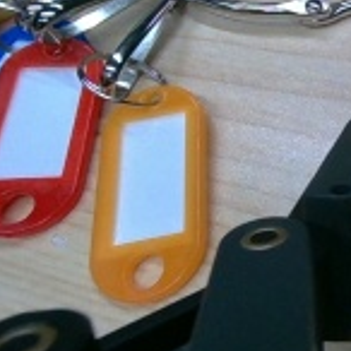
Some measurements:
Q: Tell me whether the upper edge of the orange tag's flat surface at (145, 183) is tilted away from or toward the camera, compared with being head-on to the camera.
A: Away
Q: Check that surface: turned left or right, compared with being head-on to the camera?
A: Left
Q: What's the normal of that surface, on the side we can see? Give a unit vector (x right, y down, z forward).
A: x=-0.42, y=-0.40, z=-0.81
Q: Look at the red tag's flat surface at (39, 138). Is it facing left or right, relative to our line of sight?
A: Left
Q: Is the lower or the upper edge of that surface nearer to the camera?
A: Lower
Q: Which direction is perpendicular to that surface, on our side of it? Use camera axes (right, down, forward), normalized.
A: x=-0.38, y=-0.38, z=-0.84
